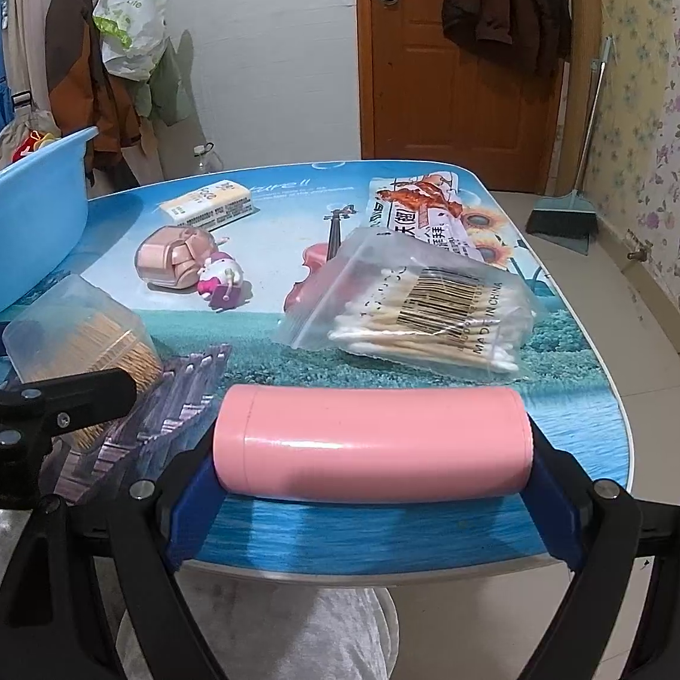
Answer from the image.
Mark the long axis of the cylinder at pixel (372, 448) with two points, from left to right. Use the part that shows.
(213, 435) and (532, 443)
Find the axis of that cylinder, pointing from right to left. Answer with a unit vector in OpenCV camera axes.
x=-1.00, y=-0.03, z=0.08
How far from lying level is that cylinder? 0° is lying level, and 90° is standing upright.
2°
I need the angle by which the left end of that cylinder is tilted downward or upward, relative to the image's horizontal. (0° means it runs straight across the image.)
1° upward
